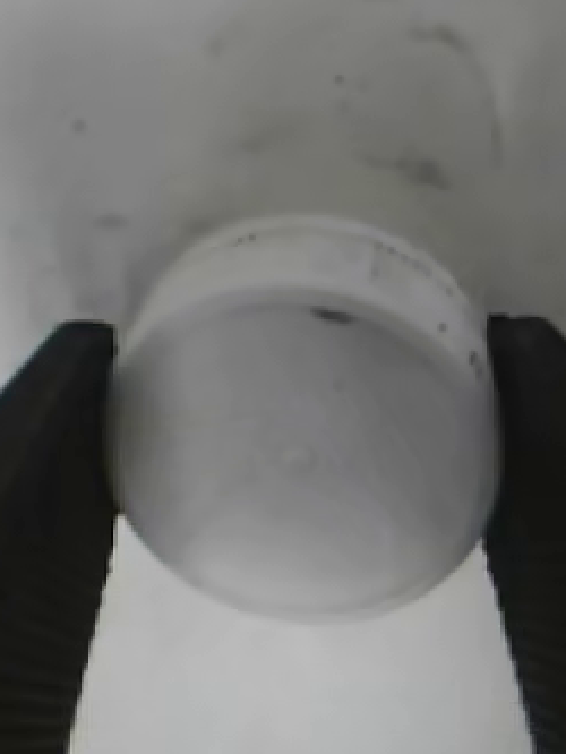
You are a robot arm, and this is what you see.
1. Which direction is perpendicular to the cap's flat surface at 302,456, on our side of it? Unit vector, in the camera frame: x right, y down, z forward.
x=-0.13, y=0.43, z=-0.90
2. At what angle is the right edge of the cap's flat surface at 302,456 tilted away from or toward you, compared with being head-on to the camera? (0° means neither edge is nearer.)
toward me by 7°
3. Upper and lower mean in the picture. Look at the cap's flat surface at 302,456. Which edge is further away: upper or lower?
the lower edge
